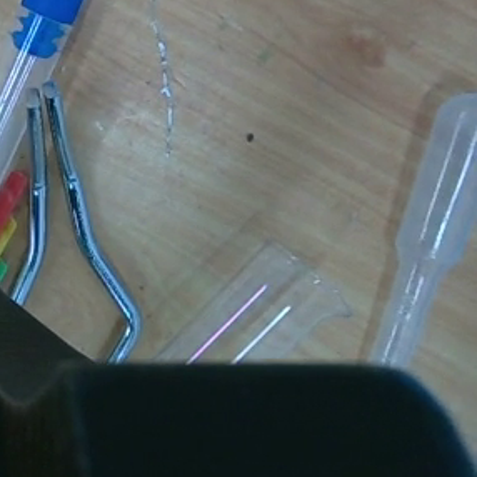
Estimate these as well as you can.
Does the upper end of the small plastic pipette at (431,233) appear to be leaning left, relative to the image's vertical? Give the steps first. Ends: upper (470,93); lower (394,368)
Result: no
